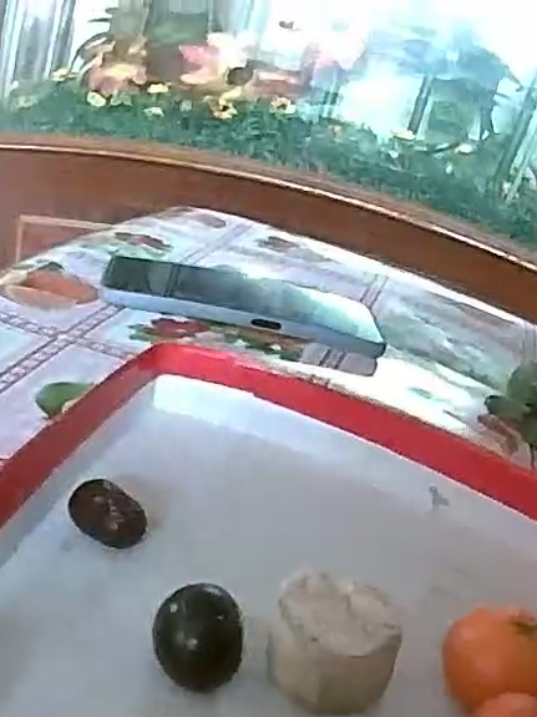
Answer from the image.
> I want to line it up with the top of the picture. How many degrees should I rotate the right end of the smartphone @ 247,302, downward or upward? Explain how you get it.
Ends: right 388,337; left 103,279
Result: turn it 12 degrees up
